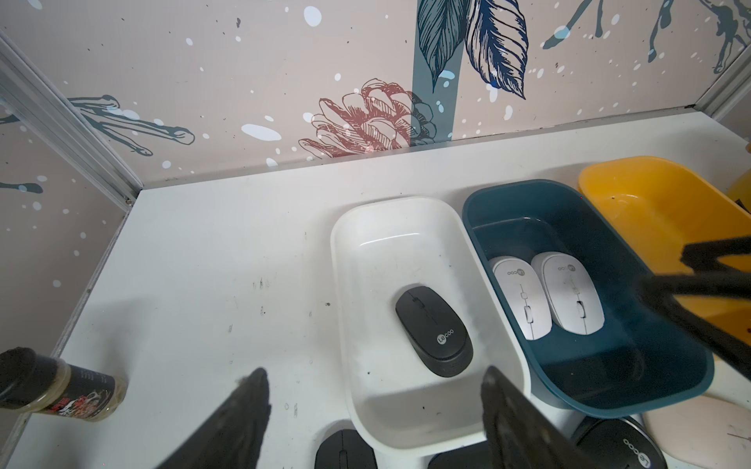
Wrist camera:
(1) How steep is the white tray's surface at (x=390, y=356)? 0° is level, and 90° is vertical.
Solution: 0 deg
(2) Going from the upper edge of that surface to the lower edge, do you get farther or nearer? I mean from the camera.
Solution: Nearer
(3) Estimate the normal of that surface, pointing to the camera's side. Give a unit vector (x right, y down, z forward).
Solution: (-0.03, -0.59, -0.81)
